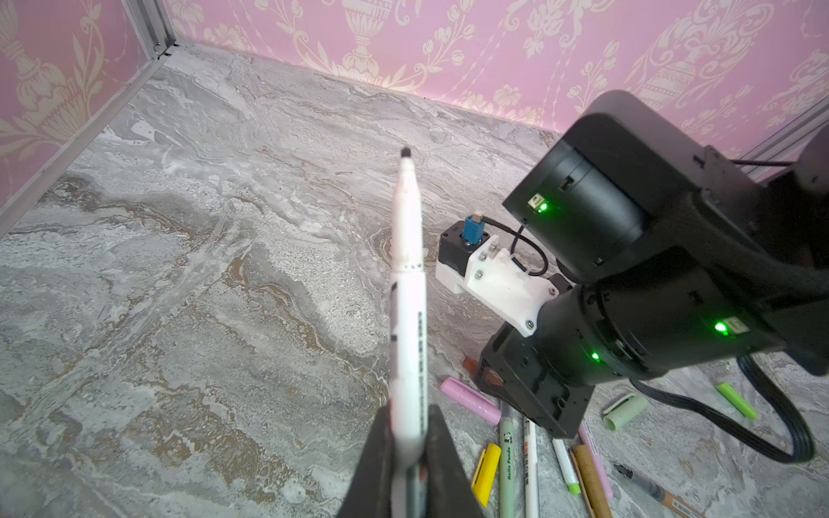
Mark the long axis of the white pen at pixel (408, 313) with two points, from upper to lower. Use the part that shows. (406, 147) and (411, 517)
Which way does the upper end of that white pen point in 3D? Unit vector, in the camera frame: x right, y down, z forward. x=-0.02, y=-1.00, z=0.07
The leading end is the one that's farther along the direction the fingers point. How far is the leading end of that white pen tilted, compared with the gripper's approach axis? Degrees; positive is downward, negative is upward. -58
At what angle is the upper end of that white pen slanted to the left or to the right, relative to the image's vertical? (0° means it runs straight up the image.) 1 degree left
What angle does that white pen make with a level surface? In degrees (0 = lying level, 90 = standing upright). 28 degrees
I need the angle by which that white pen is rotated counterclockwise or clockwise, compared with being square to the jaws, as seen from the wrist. 1 degree CCW
